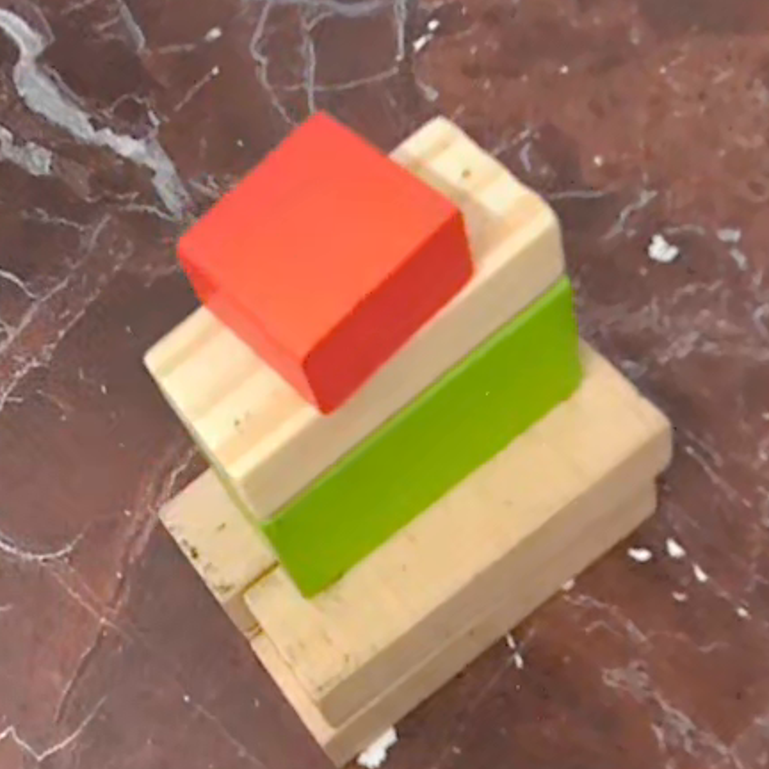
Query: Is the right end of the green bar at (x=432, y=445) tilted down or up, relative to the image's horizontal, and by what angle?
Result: Up by 40°
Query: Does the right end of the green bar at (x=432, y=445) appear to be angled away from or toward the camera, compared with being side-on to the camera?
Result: Away
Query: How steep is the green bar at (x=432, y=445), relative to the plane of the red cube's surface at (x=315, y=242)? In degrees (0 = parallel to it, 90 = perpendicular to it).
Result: 2°
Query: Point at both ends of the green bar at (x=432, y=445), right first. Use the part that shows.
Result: (x=591, y=312) and (x=283, y=569)
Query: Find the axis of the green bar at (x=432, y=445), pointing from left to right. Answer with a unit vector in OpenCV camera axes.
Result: [0.78, -0.61, 0.15]
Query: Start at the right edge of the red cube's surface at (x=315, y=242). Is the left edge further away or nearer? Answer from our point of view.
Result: Further away
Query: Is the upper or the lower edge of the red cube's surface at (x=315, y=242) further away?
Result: Upper
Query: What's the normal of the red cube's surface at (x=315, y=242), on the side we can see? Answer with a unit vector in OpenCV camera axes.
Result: [-0.21, -0.52, -0.83]
